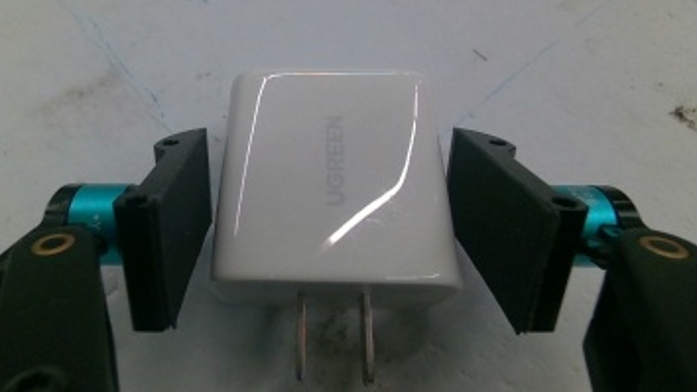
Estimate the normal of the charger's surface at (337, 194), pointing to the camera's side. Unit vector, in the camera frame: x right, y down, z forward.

x=0.07, y=-0.39, z=-0.92

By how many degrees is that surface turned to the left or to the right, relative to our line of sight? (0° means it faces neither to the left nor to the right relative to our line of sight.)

3° right

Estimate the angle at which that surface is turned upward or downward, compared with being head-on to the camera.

23° up

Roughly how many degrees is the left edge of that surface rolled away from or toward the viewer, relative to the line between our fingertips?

3° away

